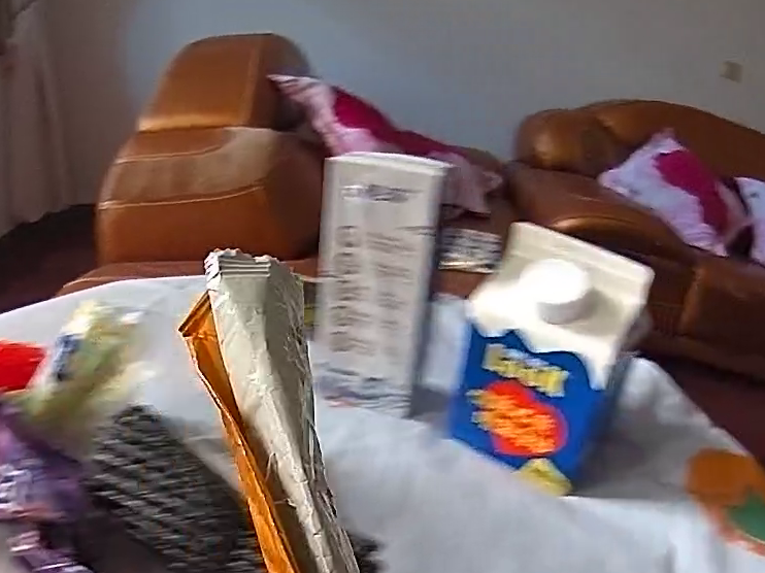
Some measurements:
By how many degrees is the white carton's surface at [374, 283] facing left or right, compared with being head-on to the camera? Left by 20 deg
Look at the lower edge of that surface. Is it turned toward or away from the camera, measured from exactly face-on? Away
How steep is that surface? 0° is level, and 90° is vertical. 87 deg
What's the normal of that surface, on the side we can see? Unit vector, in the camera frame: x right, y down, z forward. (-0.31, 0.27, -0.91)
